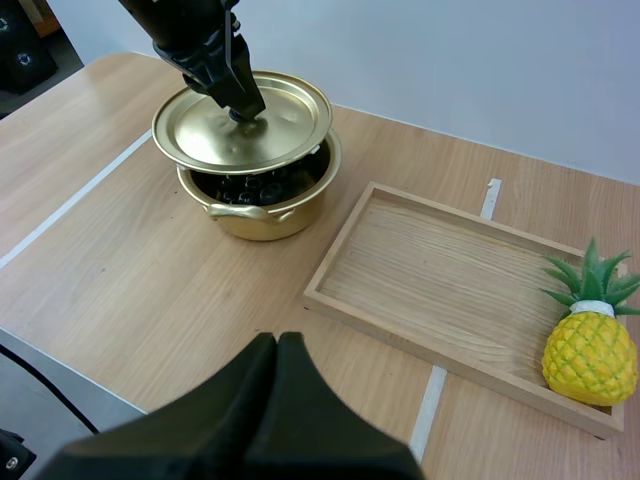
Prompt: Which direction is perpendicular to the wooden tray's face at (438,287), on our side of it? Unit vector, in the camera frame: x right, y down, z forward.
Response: (-0.03, -0.60, -0.80)

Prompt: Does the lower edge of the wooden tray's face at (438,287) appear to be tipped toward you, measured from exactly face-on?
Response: yes

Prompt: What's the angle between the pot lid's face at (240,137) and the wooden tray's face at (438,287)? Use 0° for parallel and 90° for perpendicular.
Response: 3°

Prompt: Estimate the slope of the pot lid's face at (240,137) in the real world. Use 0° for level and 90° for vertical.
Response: 3°

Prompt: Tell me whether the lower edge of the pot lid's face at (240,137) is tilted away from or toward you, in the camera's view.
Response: toward me

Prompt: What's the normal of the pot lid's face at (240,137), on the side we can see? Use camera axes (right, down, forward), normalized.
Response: (0.02, -0.61, -0.79)

